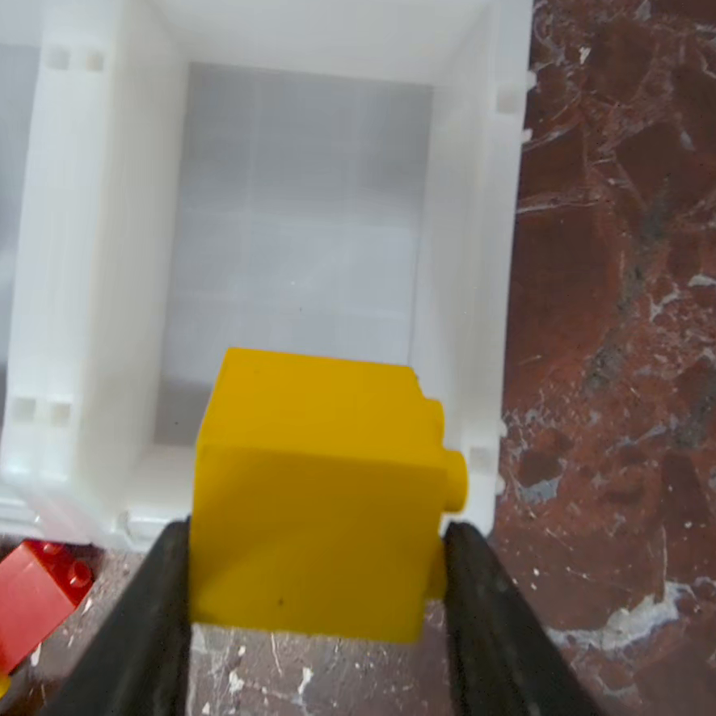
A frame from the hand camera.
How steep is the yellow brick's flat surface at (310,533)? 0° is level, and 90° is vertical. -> 12°.
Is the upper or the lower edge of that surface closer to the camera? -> Upper.
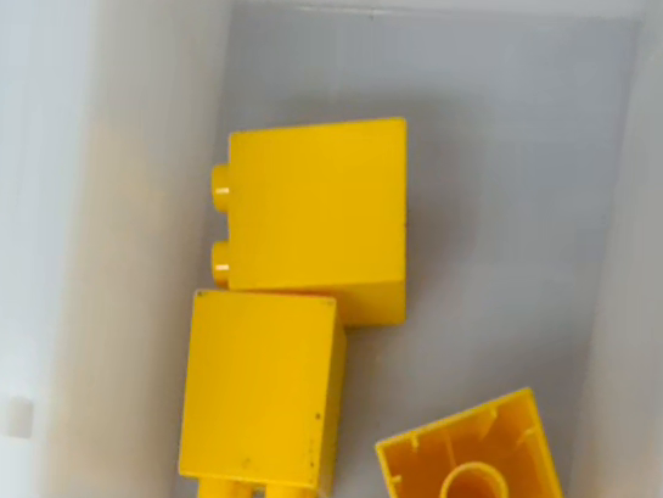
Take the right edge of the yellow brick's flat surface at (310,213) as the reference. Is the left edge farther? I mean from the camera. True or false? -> True.
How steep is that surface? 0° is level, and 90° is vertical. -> 1°.
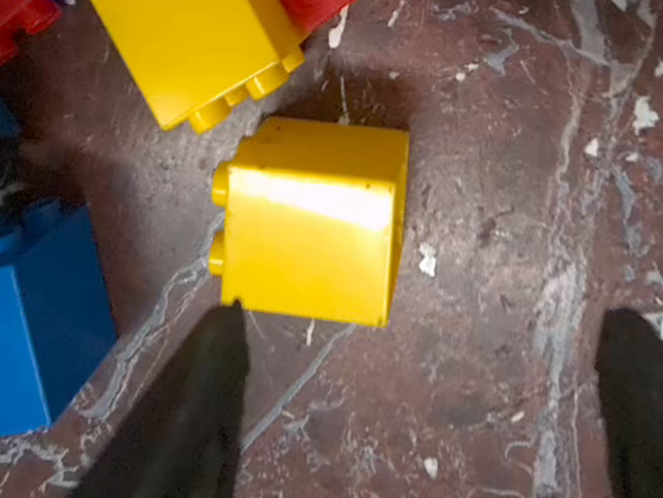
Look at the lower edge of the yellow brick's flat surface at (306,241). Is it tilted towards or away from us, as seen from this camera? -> Away.
